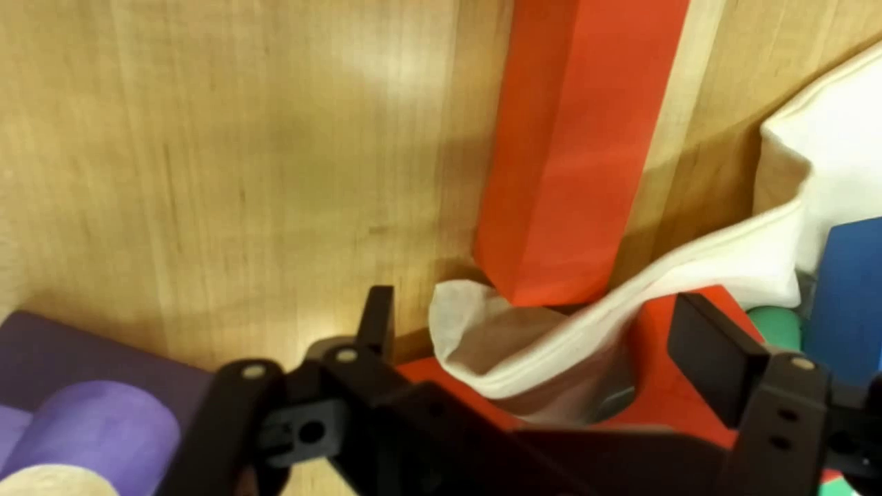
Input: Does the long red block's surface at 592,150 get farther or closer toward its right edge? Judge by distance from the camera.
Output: Farther.
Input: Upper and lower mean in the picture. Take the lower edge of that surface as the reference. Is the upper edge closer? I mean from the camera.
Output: Yes.
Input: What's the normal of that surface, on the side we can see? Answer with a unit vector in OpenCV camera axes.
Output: [0.26, 0.44, -0.86]
